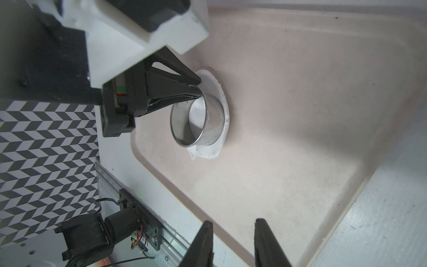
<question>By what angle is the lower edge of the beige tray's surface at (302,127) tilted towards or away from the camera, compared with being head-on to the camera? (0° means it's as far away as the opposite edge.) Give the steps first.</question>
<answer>Normal (right, down, forward): x=-0.58, y=0.14, z=-0.80
Result: Away by 6°</answer>
